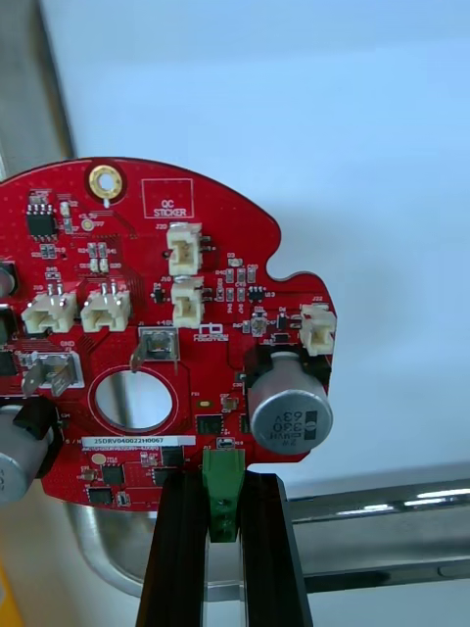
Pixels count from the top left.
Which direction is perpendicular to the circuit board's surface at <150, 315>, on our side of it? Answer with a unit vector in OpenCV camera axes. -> [0.05, 0.38, -0.93]
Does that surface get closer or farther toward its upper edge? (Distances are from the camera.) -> closer
